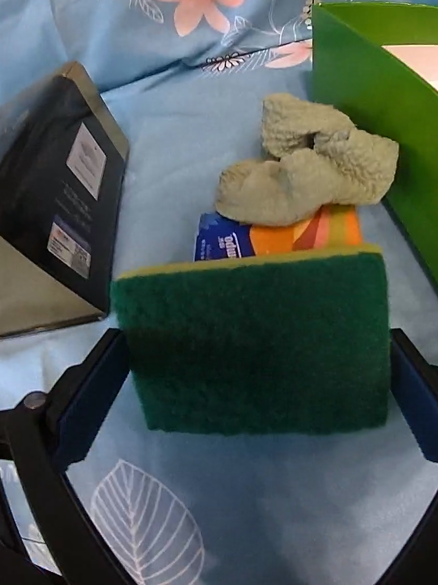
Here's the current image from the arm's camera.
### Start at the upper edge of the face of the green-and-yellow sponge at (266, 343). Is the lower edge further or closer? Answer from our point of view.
further

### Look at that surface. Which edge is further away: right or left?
left

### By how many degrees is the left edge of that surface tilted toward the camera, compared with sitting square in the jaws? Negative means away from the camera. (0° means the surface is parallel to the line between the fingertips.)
-10

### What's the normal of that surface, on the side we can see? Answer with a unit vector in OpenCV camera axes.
x=-0.29, y=0.23, z=-0.93

